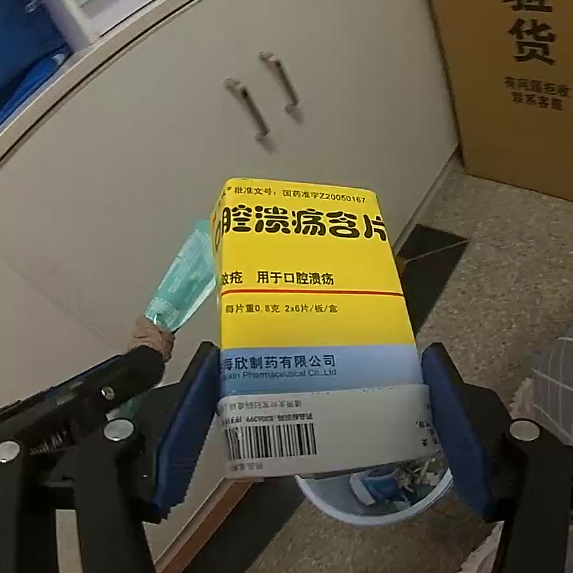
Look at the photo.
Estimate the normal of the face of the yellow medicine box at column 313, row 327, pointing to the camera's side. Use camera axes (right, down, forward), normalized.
[0.12, -0.52, -0.85]
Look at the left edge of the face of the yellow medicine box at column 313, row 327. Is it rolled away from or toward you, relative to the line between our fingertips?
toward
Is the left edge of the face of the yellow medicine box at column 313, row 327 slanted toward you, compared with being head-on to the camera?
yes
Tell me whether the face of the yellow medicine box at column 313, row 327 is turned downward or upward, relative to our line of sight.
up
